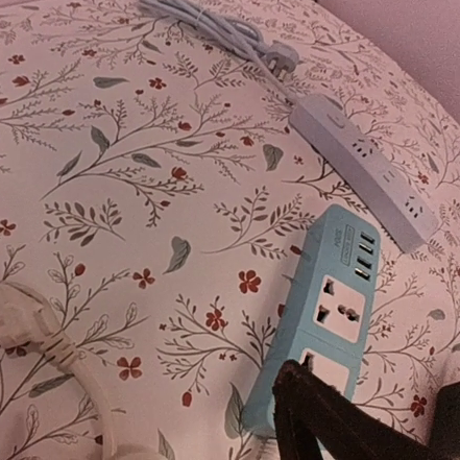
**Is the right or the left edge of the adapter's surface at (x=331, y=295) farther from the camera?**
Right.

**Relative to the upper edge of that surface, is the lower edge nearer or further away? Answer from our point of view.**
Nearer.

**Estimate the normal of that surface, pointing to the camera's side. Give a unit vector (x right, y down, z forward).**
[0.33, -0.51, -0.79]

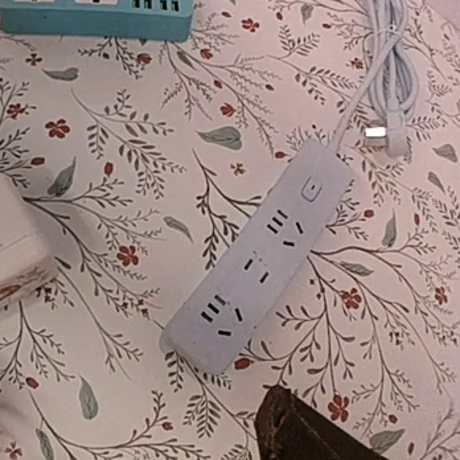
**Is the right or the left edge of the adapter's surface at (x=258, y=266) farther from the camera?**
Right.

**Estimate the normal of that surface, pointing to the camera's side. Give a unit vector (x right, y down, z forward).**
[0.28, -0.32, -0.91]

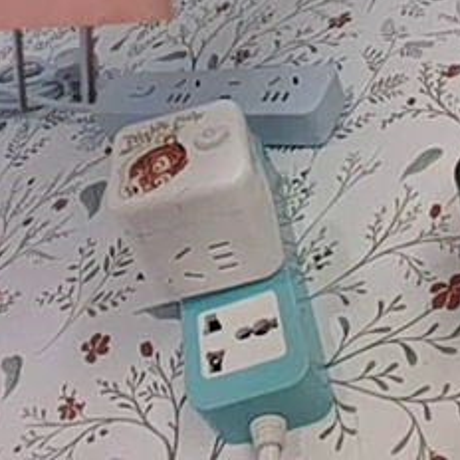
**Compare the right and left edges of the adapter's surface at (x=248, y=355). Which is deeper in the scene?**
Left.

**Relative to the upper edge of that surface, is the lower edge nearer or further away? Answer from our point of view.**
Nearer.

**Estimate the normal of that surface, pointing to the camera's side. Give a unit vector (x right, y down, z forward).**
[-0.38, -0.63, -0.67]

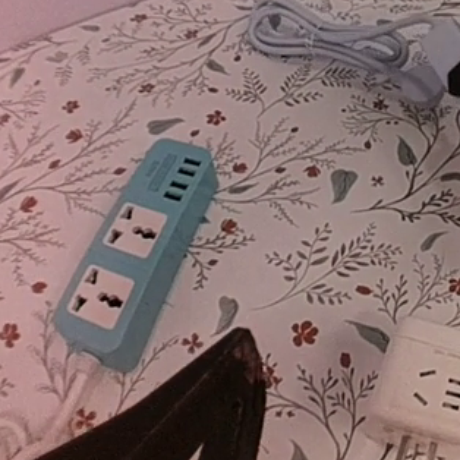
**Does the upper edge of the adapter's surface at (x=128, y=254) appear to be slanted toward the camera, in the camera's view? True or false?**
False.

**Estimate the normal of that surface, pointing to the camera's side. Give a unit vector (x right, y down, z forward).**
[-0.12, -0.56, -0.82]

